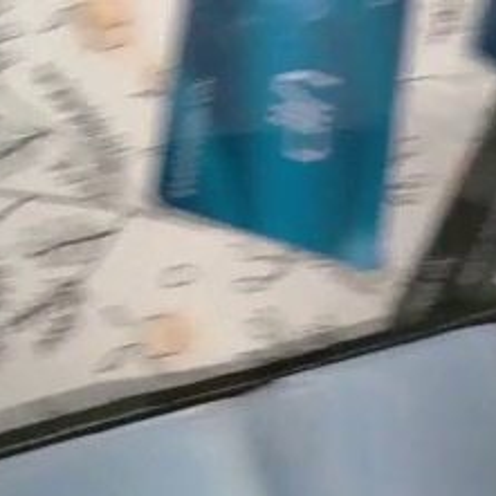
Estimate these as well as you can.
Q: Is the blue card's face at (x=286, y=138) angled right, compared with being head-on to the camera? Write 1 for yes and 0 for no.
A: 1
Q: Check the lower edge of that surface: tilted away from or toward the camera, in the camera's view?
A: toward
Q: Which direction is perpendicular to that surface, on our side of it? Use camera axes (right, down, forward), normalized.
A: (0.33, -0.33, -0.88)
